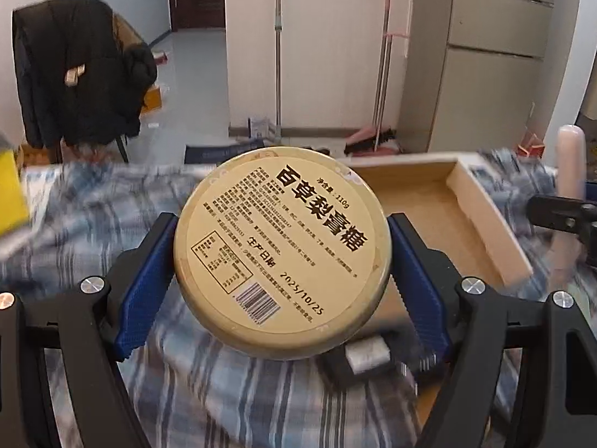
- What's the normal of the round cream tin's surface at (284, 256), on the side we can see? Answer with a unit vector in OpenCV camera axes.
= [0.05, -0.34, -0.94]
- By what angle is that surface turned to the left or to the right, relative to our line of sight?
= to the right by 1 deg
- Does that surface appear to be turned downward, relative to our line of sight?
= no
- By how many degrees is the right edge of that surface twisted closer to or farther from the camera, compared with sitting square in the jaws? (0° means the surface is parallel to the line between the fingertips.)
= 0 deg
